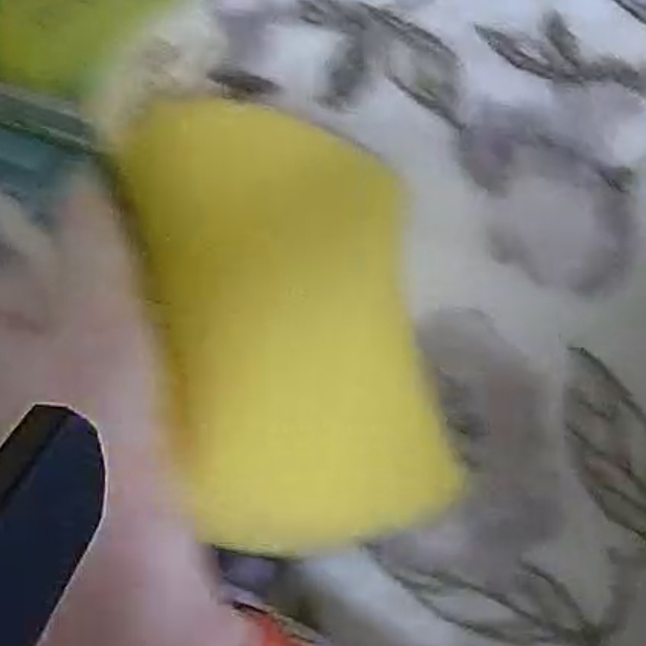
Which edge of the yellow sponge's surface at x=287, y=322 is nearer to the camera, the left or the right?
the left edge
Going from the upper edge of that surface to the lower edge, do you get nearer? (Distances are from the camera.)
yes
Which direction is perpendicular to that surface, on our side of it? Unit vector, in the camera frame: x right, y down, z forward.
x=0.64, y=-0.37, z=-0.67
